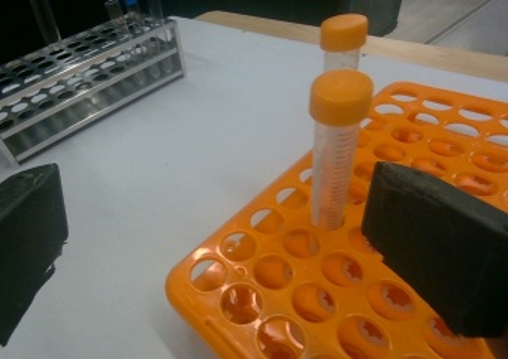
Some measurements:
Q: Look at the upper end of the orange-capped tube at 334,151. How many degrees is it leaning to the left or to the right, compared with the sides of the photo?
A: 7° to the right
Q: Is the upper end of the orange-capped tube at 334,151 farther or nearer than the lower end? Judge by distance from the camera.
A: nearer
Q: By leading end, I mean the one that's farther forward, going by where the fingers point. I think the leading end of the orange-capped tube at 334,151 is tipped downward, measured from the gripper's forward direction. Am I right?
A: yes
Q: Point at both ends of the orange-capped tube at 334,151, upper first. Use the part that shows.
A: 343,69 and 325,229
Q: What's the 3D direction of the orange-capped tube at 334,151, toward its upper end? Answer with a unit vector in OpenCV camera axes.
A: [-0.10, -0.64, -0.77]
